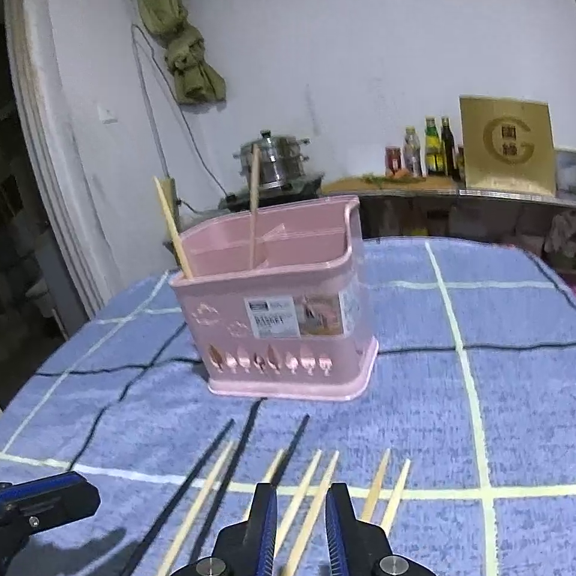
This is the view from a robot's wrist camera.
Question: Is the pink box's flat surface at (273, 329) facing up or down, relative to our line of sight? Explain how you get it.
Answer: Normal (right, down, forward): (-0.34, 0.42, -0.84)
Result: down

